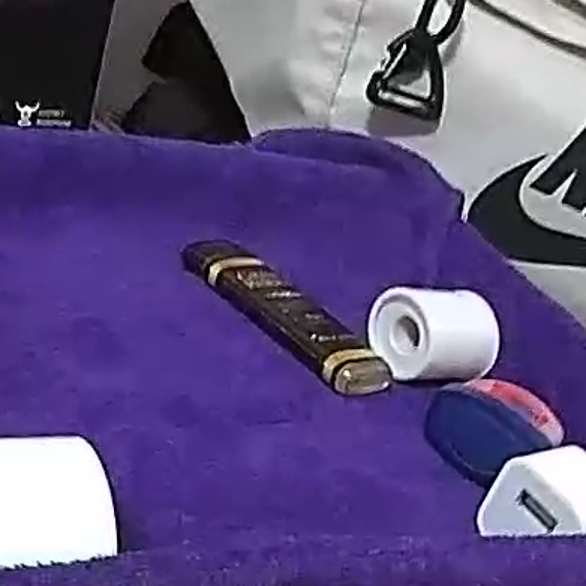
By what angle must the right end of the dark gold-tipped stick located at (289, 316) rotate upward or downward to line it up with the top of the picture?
turn it up by 40°
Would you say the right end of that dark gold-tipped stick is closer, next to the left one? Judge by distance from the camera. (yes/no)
yes
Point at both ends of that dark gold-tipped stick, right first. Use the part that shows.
(382, 396) and (192, 239)
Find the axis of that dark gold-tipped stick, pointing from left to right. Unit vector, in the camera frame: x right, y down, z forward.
x=0.63, y=0.51, z=-0.59
